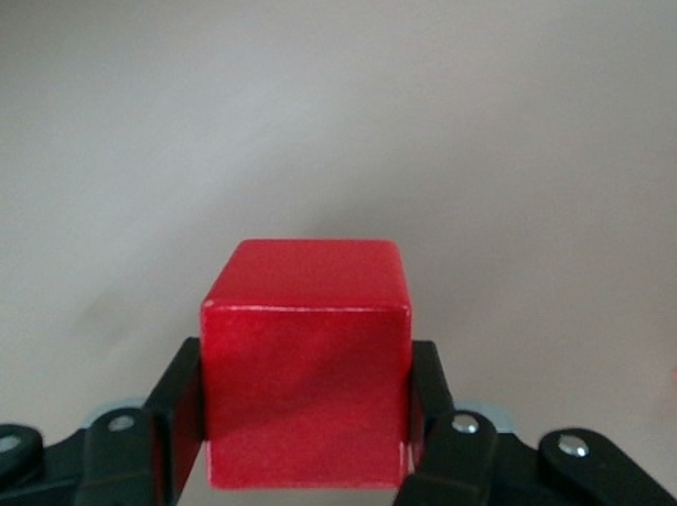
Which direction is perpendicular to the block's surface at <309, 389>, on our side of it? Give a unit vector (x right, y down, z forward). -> [-0.05, 0.23, -0.97]
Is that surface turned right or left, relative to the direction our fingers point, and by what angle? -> 2 deg left.
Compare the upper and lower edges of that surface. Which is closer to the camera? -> The upper edge.
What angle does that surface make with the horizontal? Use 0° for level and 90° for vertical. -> 13 deg.
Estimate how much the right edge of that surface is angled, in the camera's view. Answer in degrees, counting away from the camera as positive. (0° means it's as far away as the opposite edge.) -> -6
